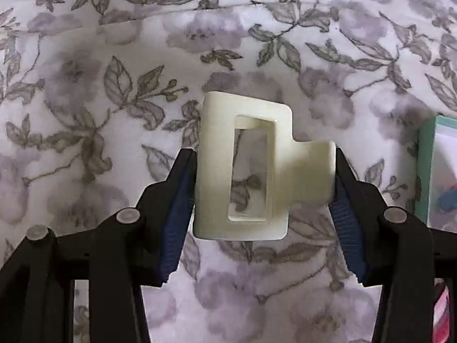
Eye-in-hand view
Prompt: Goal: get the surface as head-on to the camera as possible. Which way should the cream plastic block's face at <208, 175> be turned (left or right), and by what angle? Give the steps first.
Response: Normal (right, down, forward): [0.16, 0.05, -0.99]
Result: Turn it left by 6 deg.

